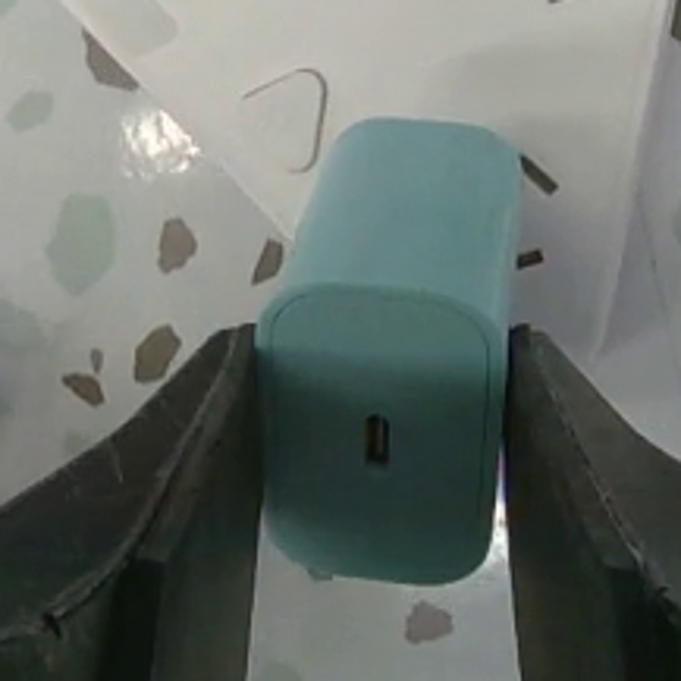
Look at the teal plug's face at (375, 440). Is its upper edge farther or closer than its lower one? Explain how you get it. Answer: Normal (right, down, forward): (-0.15, 0.53, -0.83)
Result: closer
